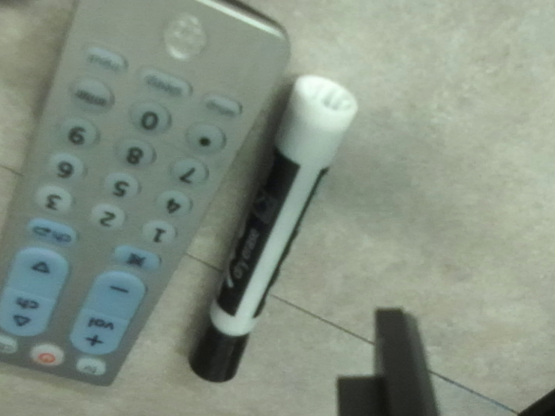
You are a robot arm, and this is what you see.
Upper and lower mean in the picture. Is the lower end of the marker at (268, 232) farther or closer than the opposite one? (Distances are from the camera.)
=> farther
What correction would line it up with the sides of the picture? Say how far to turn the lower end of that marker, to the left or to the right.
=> turn it 23 deg to the right
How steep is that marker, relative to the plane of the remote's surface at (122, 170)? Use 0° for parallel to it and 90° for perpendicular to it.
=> 2 deg
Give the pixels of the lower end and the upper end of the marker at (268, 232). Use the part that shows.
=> (205, 379) and (333, 81)
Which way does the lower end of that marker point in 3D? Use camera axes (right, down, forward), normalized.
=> x=-0.32, y=0.74, z=0.60
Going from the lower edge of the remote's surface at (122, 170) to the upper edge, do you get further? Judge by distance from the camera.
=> nope
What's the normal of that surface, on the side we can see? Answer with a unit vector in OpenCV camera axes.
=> x=-0.02, y=0.66, z=-0.75
